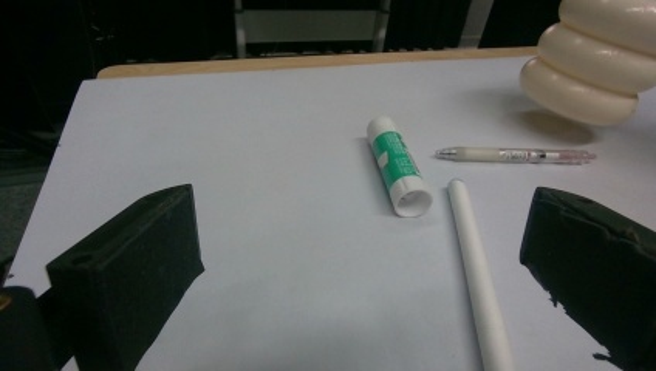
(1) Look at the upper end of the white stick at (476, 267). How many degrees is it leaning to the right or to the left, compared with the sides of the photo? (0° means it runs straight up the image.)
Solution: 13 deg left
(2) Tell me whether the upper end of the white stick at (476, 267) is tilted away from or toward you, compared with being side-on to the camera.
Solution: Away
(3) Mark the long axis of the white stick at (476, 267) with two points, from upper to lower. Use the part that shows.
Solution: (455, 179) and (500, 370)
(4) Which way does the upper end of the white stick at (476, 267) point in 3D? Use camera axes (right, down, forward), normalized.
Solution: (0.14, -0.62, 0.77)
